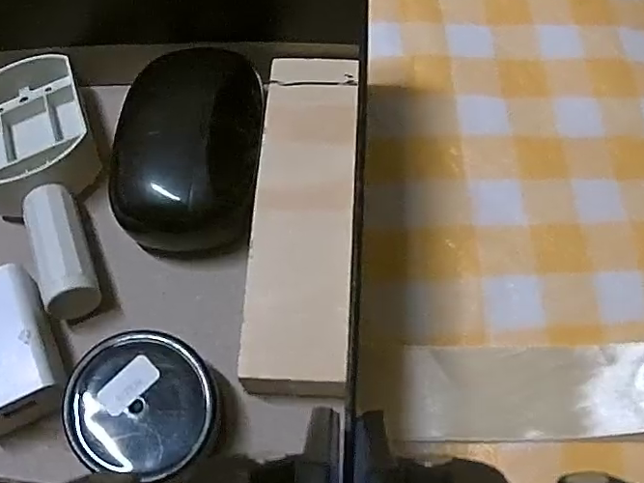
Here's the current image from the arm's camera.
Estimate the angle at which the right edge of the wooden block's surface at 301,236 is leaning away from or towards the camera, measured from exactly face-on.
6° towards
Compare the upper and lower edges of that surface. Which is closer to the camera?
lower
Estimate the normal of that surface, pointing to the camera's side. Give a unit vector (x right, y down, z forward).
(-0.06, -0.45, -0.89)
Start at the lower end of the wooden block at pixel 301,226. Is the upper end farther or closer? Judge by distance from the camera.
farther
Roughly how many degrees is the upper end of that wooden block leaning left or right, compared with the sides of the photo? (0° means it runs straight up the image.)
3° right
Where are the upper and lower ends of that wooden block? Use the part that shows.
309,56 and 294,395
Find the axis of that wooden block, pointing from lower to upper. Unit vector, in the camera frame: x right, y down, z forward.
(0.03, -0.89, 0.45)
